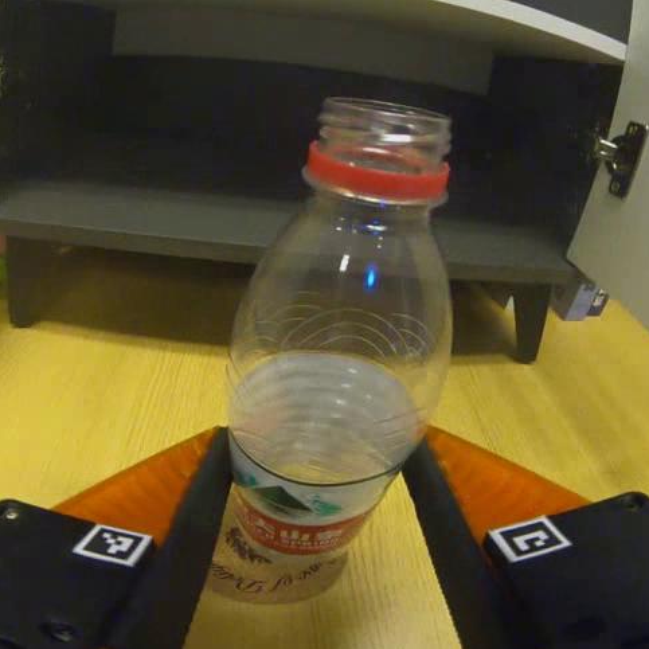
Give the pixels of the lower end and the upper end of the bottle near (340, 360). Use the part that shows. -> (275, 606) and (390, 103)
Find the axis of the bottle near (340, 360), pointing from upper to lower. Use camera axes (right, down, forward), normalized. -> [-0.15, 0.91, 0.40]
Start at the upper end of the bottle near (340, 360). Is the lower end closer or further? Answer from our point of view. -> further
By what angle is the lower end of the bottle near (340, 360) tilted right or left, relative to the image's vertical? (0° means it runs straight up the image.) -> 13° left
